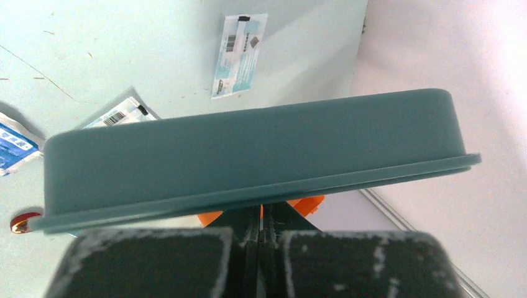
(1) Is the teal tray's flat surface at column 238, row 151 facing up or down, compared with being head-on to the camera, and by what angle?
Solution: 10 degrees up
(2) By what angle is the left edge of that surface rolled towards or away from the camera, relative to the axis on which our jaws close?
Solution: 4 degrees towards
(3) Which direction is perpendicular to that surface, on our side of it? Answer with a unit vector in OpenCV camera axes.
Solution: [0.06, -0.18, -0.98]
